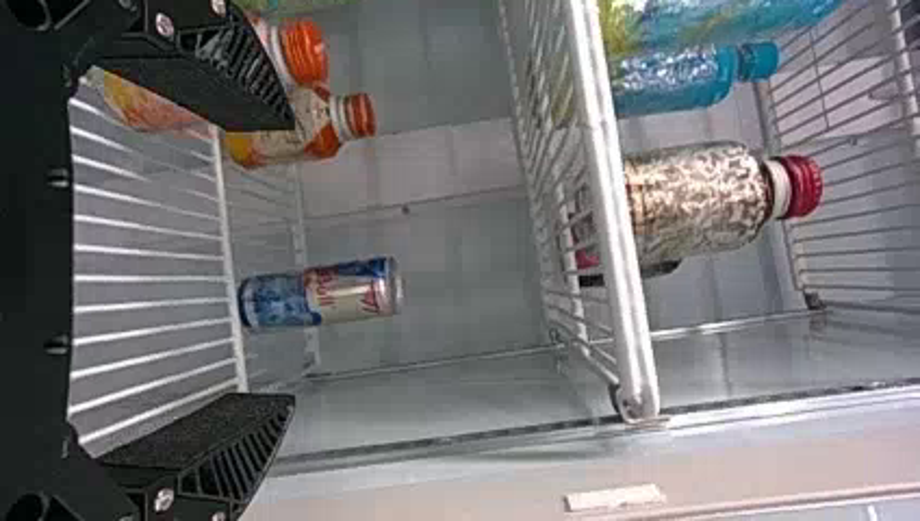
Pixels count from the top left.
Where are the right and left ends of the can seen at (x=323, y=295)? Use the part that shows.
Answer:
(x=400, y=283) and (x=239, y=308)
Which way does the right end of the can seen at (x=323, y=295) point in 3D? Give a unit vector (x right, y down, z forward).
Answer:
(0.98, -0.15, -0.09)
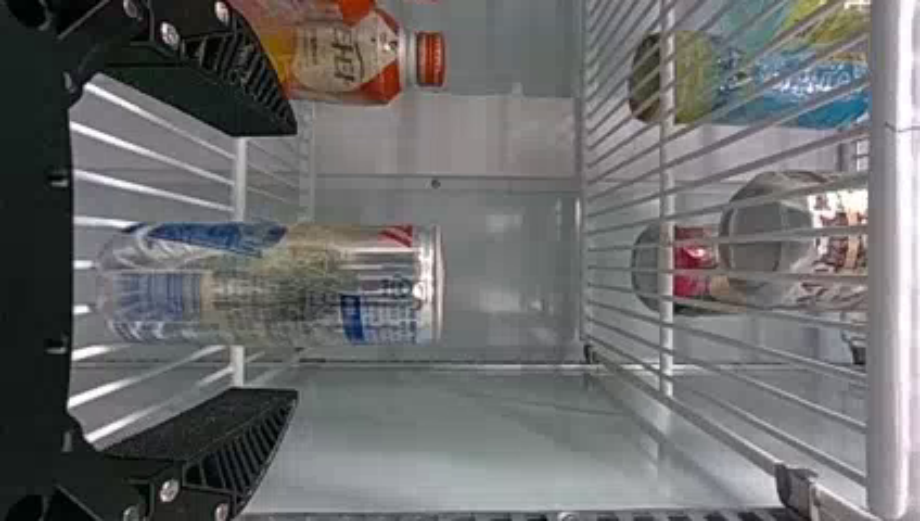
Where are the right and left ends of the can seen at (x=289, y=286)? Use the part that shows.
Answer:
(x=441, y=283) and (x=98, y=289)
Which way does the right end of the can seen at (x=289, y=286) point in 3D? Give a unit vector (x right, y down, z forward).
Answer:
(1.00, -0.01, 0.03)
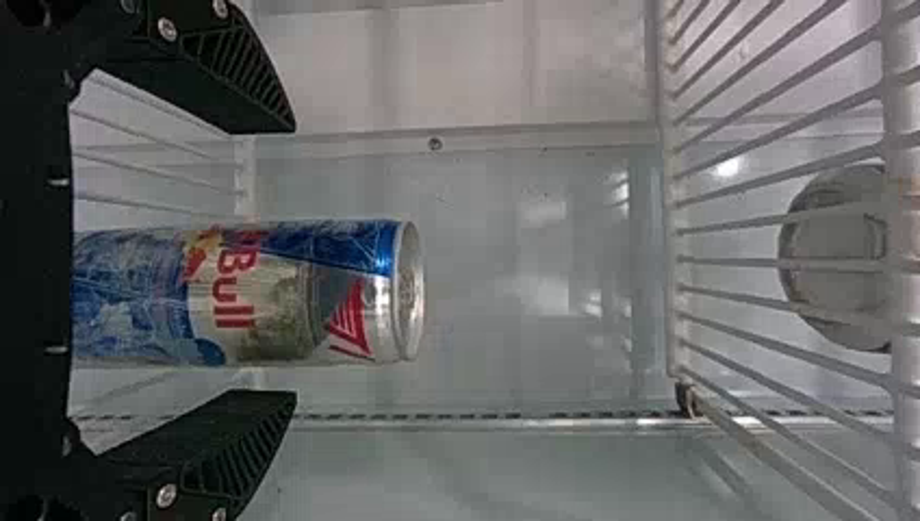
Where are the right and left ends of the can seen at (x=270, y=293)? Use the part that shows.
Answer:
(x=424, y=287) and (x=72, y=299)
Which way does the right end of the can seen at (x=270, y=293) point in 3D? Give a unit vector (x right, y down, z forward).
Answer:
(1.00, -0.04, -0.08)
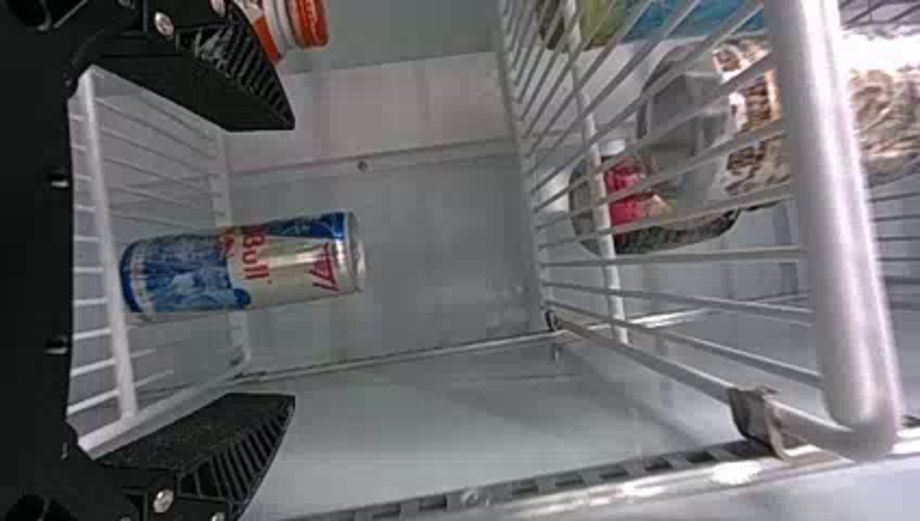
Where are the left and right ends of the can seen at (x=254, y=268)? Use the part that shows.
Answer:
(x=123, y=286) and (x=363, y=253)
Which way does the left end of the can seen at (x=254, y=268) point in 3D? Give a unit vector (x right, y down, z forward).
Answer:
(-0.99, 0.14, -0.04)
